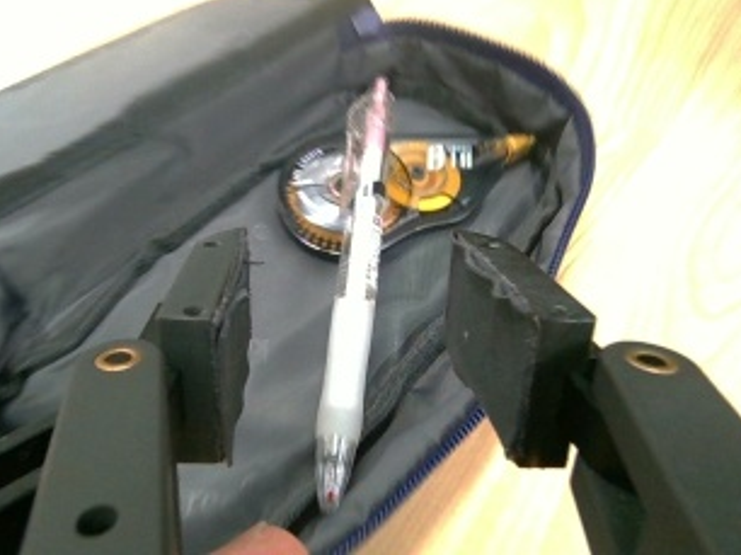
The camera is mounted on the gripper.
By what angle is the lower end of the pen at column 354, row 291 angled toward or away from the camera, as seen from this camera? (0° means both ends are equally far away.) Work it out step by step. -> Ends: lower column 333, row 511; upper column 375, row 78
Axis, upper to lower (right, down, forward): x=-0.07, y=0.89, z=-0.45
Result: Toward the camera by 30 degrees.
